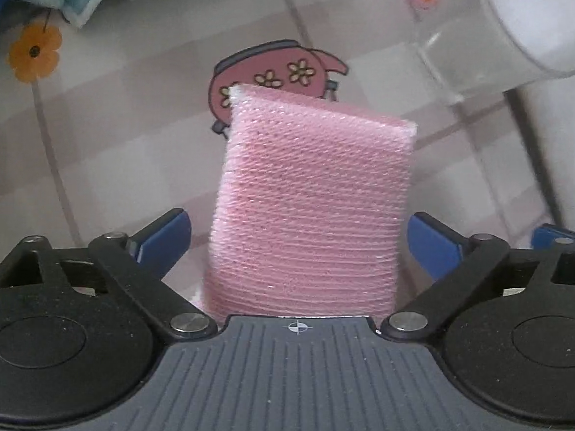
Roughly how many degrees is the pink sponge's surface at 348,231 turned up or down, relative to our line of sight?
6° down
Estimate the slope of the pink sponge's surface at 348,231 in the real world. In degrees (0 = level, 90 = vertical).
7°
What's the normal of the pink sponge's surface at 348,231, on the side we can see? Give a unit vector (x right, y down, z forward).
(0.06, 0.05, -1.00)
